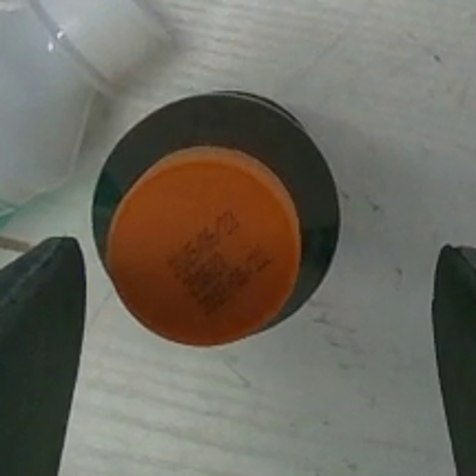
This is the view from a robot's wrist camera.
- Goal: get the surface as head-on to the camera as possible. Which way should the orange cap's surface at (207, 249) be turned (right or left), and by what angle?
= turn it 3° right
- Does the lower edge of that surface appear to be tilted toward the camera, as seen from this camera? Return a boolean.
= false
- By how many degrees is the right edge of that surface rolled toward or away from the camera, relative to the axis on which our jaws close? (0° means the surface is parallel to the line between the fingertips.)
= 1° away
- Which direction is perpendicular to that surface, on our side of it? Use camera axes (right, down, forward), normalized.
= x=-0.02, y=0.15, z=-0.99
